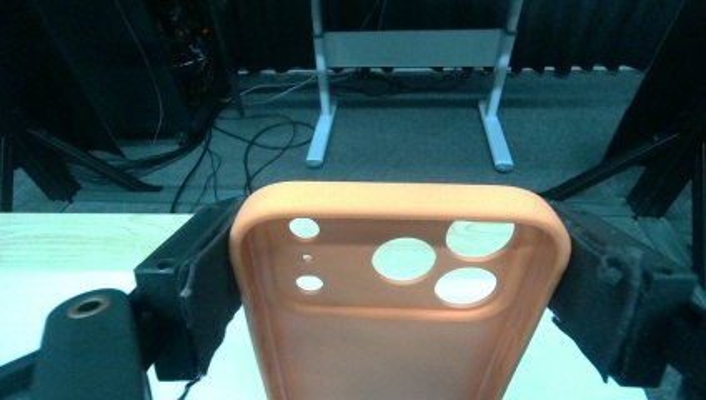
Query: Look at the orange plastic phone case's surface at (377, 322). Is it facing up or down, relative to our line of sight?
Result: Down
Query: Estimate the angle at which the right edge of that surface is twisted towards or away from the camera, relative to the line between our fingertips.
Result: Towards by 2 degrees
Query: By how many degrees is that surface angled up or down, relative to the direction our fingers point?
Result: Down by 9 degrees
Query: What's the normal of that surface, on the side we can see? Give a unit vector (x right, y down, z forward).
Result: [-0.03, 0.45, -0.89]
